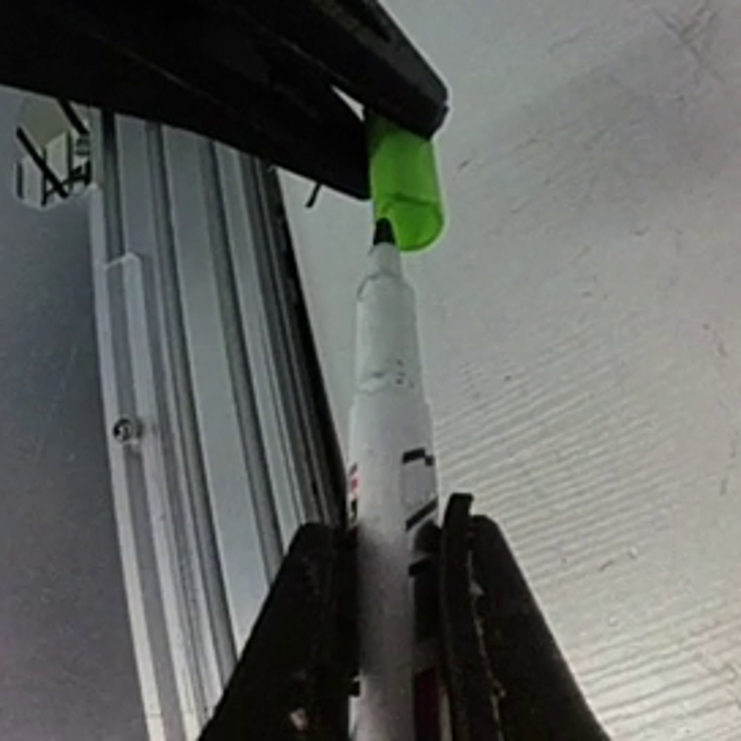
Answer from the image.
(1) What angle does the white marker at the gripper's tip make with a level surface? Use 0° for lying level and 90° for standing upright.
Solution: 27 deg
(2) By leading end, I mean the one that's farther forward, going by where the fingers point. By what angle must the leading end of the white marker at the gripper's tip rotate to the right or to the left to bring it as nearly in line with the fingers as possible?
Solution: 0 deg
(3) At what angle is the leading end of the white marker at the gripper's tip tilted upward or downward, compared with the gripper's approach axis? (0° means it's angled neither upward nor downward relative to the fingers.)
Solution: upward by 1 deg
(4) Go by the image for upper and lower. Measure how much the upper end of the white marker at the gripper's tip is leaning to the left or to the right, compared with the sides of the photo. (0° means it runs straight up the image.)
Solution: to the left by 1 deg
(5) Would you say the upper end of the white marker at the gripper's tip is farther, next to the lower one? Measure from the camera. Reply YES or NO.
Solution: YES
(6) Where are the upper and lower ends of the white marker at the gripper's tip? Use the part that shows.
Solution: 388,224 and 395,740
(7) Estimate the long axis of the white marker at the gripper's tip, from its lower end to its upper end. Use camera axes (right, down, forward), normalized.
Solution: (0.01, -0.70, 0.72)
